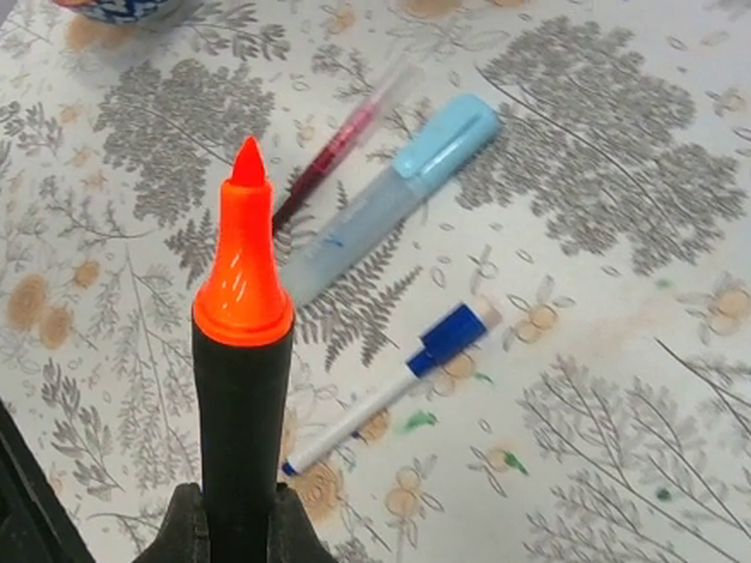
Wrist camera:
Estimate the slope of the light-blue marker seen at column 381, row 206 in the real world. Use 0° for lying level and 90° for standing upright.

2 deg

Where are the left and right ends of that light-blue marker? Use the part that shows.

column 287, row 295 and column 487, row 105

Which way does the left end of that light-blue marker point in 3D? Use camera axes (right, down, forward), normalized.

[-0.74, 0.67, 0.07]

